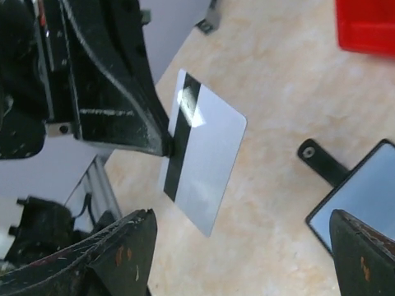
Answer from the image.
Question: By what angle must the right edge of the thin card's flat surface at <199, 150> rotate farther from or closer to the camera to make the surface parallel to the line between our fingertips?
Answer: turn it 43° farther from the camera

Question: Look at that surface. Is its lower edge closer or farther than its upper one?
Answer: farther

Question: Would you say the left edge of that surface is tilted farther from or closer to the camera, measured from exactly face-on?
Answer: farther from the camera

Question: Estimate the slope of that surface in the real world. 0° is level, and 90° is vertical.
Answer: 37°

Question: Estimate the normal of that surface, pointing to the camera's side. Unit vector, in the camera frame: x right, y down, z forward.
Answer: x=-0.77, y=0.21, z=-0.60

